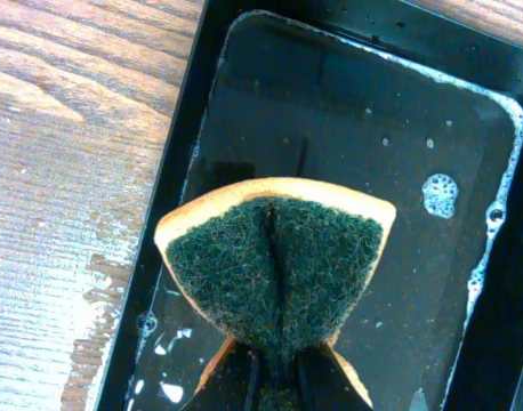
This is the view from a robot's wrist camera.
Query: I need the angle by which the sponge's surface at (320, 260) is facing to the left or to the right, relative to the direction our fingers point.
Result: left by 2 deg
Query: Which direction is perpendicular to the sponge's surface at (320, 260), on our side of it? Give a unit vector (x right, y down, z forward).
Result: [-0.06, -0.28, -0.96]
